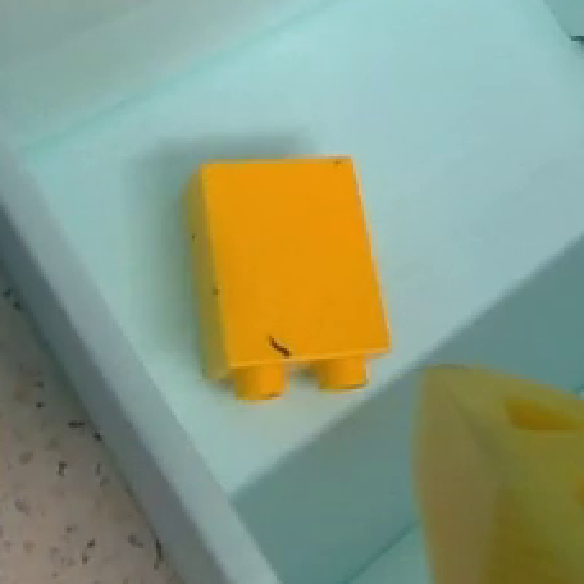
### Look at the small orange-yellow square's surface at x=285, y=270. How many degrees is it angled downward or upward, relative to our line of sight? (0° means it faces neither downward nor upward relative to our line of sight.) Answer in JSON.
{"direction": "up", "degrees": 15}

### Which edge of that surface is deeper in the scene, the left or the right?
Right

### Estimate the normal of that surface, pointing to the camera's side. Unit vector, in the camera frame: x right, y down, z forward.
(0.30, -0.23, -0.93)

